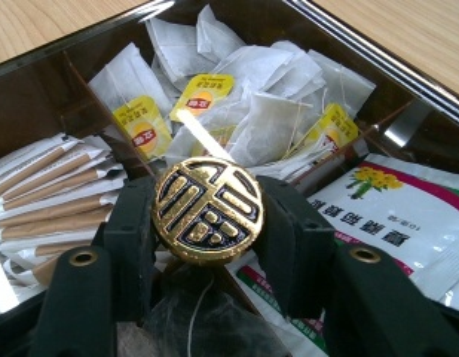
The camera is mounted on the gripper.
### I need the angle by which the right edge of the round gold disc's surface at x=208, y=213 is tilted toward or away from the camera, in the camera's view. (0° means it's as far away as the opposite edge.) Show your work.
Normal (right, down, forward): (0.06, -0.49, -0.87)
Result: 0°

